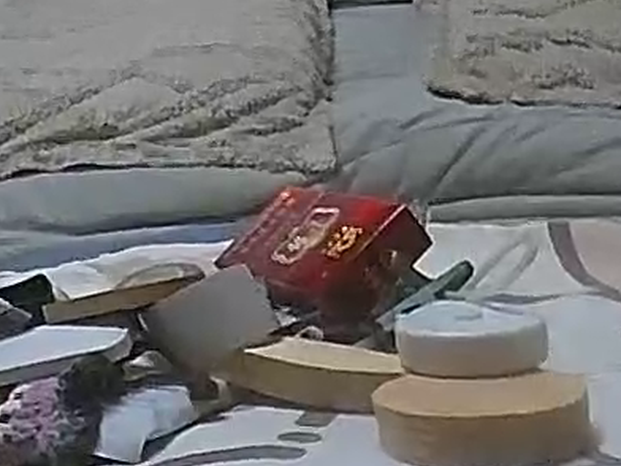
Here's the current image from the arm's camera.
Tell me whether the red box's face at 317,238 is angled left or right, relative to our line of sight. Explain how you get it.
Normal (right, down, forward): x=-0.57, y=-0.69, z=-0.45
Result: left
